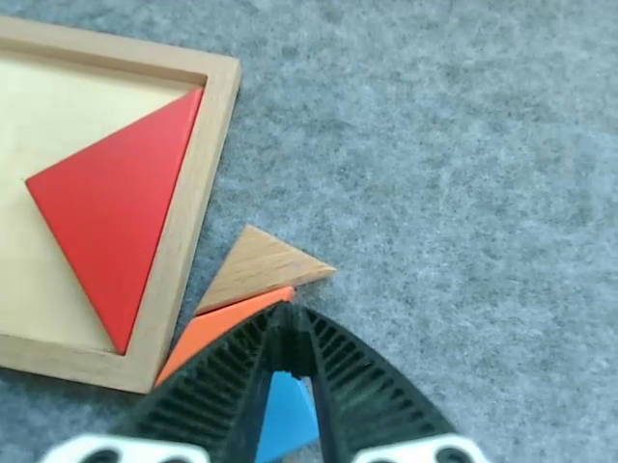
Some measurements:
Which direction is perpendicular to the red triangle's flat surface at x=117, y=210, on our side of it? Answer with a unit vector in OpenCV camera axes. [0.03, -0.26, -0.96]
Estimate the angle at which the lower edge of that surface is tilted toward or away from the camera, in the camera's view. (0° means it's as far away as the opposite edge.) 19° toward
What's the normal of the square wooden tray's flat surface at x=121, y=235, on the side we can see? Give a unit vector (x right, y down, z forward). [0.02, -0.26, -0.96]
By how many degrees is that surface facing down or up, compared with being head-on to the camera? 16° up
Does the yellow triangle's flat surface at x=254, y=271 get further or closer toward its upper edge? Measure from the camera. Further
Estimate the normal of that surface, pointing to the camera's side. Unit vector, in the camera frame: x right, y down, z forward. [-0.02, -0.28, -0.96]
